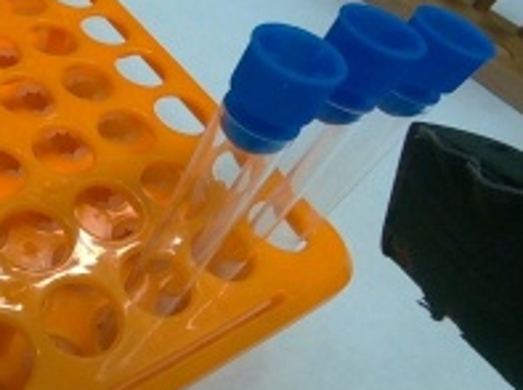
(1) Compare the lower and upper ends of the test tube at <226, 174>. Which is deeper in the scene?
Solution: Lower.
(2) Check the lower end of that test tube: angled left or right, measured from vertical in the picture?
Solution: Left.
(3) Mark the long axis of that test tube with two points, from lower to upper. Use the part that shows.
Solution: <141, 308> and <313, 35>
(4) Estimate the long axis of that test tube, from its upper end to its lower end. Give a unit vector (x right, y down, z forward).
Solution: (-0.40, 0.56, 0.72)
